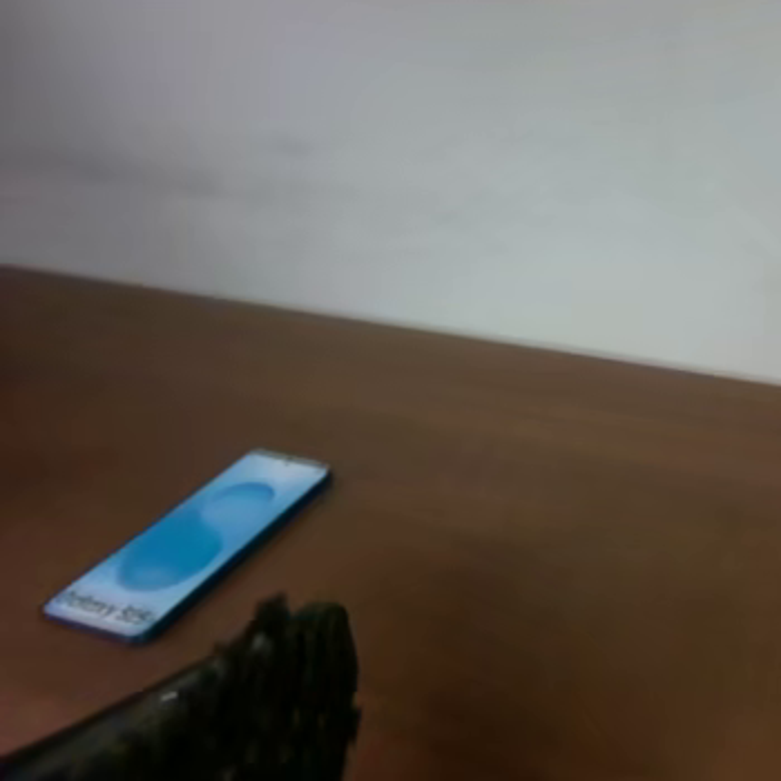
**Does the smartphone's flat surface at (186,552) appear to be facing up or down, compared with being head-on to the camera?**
Up.

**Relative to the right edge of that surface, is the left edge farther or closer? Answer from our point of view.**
Farther.

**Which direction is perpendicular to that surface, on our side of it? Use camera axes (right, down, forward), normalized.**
(-0.19, -0.85, -0.50)

